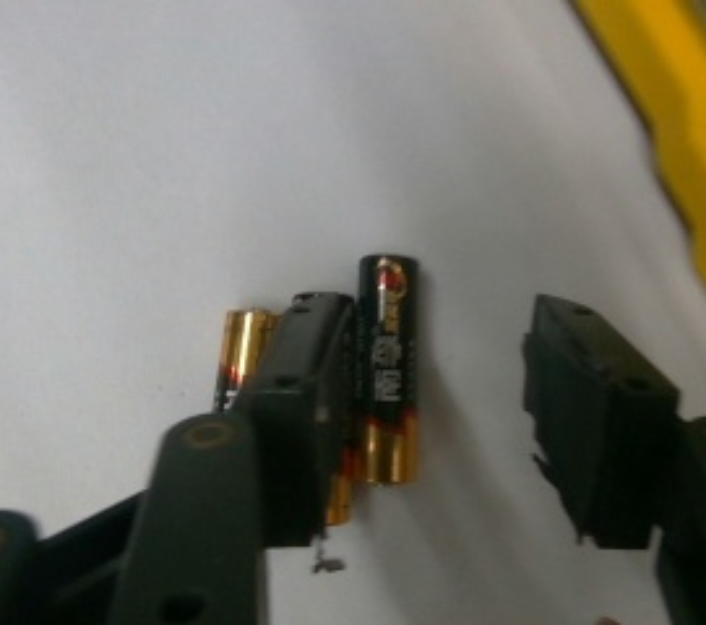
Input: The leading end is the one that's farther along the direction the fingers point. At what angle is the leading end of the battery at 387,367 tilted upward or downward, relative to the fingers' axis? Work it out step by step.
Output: Ends: upper 384,256; lower 390,483
Axis, lower to upper (right, down, forward): [-0.02, -0.99, 0.14]
Fingers: [0.04, -0.31, 0.95]
Result: 64 deg up
